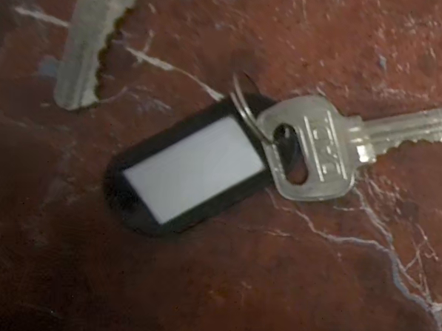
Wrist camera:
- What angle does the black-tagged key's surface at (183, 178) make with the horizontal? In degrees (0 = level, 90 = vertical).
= 4 deg
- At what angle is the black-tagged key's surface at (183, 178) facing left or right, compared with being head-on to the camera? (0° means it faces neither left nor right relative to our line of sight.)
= 25 deg left
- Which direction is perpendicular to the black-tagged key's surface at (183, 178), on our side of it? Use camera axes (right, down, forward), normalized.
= (-0.38, 0.06, -0.92)
